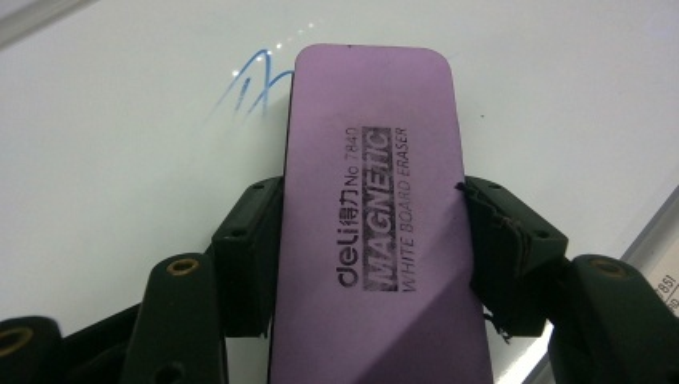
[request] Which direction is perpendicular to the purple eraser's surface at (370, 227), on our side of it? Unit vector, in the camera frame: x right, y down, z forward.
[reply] (0.04, -0.36, -0.93)
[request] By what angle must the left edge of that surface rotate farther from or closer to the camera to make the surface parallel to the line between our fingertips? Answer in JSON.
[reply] {"turn": "farther", "degrees": 2}
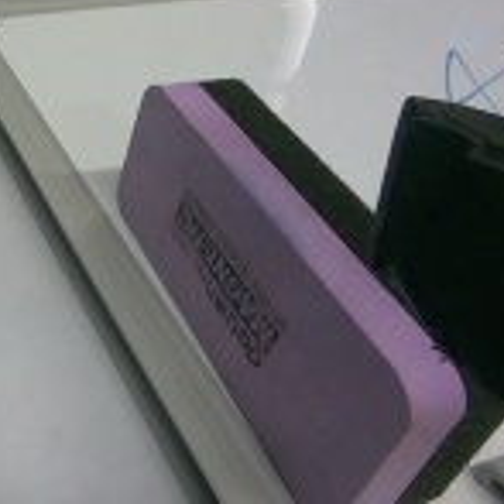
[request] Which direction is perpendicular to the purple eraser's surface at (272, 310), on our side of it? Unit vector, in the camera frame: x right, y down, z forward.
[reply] (-0.79, 0.13, -0.60)
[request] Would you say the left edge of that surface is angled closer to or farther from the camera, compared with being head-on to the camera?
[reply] Farther
